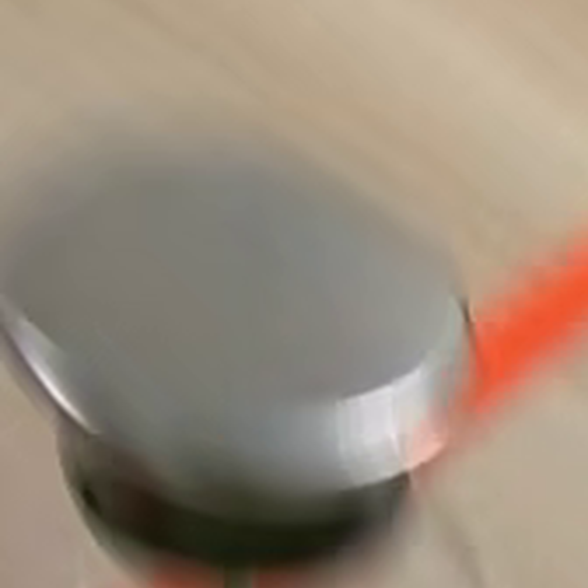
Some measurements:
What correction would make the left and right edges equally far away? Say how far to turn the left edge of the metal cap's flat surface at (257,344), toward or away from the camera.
turn it away from the camera by 1°
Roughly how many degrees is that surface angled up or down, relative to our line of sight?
up by 30°
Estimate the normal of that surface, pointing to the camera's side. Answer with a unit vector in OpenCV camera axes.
[0.04, -0.52, -0.85]
